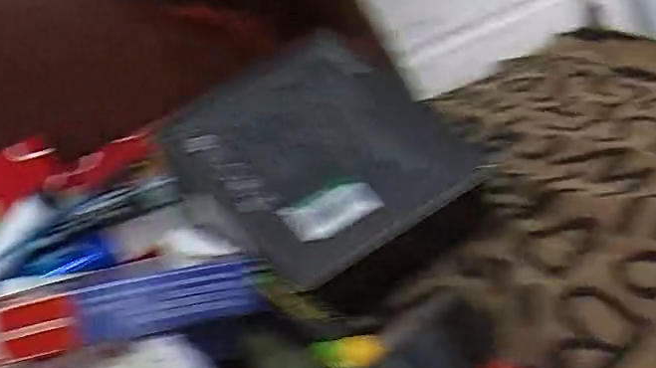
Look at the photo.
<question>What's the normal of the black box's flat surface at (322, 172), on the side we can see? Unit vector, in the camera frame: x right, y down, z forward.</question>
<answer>x=-0.07, y=-0.59, z=-0.81</answer>
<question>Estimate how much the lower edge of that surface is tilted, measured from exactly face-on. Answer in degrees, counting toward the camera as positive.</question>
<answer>37</answer>
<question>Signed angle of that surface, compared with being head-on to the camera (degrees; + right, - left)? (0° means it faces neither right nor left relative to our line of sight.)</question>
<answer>-5</answer>
